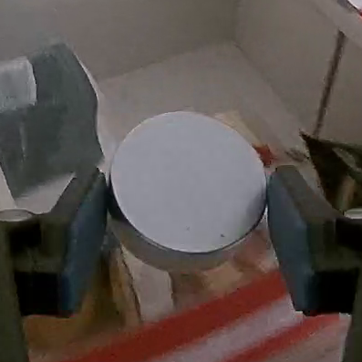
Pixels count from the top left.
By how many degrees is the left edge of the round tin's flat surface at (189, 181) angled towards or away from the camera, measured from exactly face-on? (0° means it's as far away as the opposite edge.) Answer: towards by 4 deg
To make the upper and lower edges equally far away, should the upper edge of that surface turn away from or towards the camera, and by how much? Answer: turn it towards the camera by 28 deg
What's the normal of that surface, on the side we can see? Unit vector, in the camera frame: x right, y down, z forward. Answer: [0.06, -0.47, -0.88]
